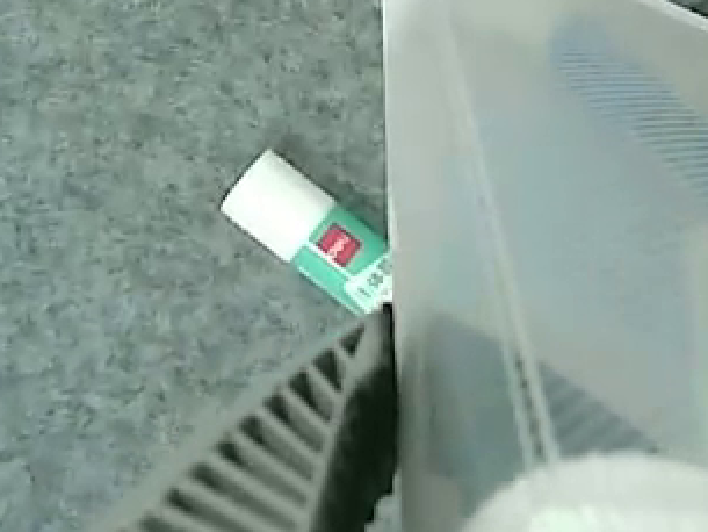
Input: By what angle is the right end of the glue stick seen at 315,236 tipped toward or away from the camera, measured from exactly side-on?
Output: Toward by 5 degrees.
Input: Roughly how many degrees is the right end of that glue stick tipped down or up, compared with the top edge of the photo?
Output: Down by 36 degrees.
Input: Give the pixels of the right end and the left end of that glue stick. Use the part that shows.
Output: 390,291 and 238,180
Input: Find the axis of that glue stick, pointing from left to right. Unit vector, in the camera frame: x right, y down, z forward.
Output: (0.81, 0.59, -0.04)
